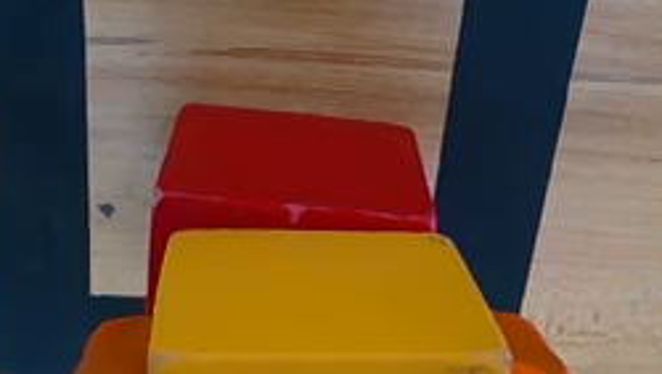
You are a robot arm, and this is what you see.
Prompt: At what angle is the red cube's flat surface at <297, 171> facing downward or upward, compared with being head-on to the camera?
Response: Up by 68°.

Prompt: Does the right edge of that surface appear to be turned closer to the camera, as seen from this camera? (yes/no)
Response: No.

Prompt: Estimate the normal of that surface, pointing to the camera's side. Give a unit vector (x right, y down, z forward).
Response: [0.13, -0.92, -0.37]

